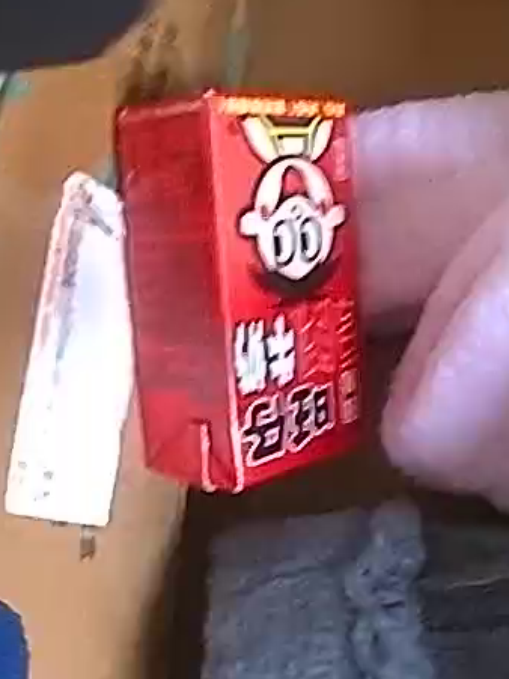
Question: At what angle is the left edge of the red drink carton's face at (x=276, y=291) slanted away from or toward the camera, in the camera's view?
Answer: 45 degrees toward the camera.

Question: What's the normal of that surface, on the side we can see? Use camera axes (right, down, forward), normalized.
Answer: x=0.69, y=0.04, z=-0.72

